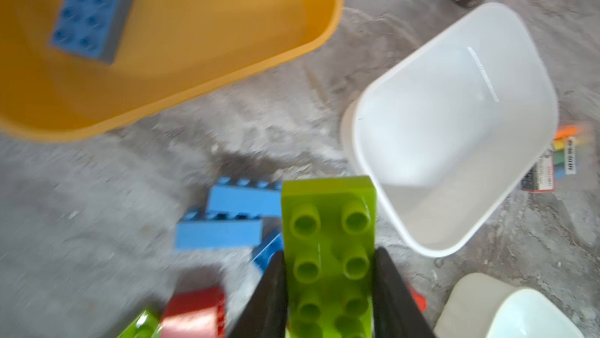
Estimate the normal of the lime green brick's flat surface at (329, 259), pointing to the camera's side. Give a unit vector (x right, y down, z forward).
(-0.03, 0.29, -0.96)
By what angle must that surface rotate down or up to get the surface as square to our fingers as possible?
Turn it down by 20°.
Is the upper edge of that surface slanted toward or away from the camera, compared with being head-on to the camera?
Toward.
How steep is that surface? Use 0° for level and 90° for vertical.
16°.
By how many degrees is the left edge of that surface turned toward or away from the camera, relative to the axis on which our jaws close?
Toward by 4°.
